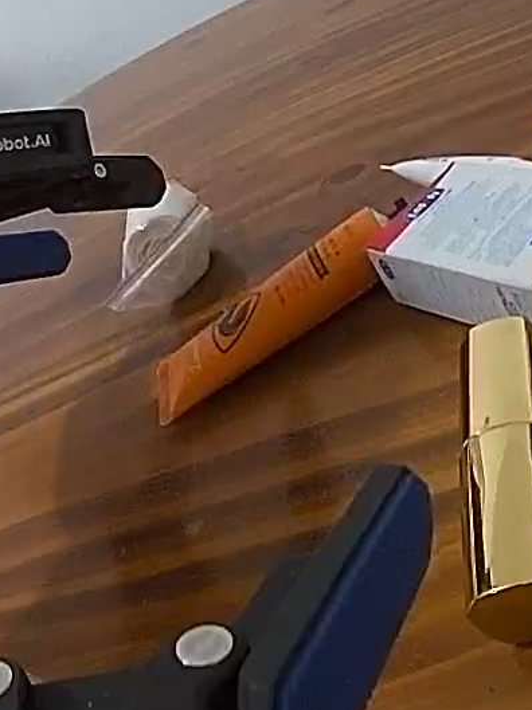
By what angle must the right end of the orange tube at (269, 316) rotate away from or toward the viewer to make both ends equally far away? turn it 13 deg away from the viewer
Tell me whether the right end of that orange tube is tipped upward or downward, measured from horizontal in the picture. up
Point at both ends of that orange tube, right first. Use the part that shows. (392, 228) and (150, 408)
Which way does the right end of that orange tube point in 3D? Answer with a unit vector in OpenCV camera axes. x=0.79, y=-0.56, z=-0.25
